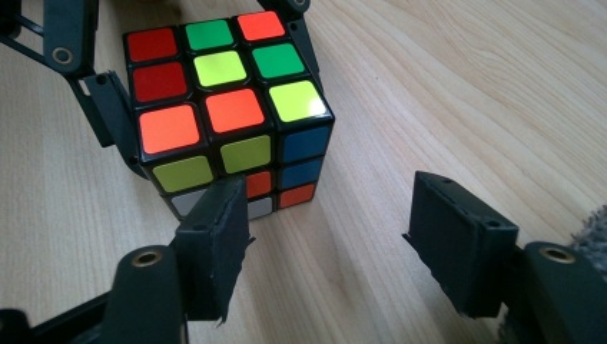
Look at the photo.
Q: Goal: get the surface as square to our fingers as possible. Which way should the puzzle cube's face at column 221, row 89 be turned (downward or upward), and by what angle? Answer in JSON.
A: {"turn": "down", "degrees": 45}
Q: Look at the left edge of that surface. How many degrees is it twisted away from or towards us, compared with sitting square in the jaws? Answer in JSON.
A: {"direction": "towards", "degrees": 6}
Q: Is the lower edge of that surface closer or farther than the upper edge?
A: Closer
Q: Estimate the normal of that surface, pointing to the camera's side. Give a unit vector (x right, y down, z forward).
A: x=0.11, y=-0.45, z=-0.88
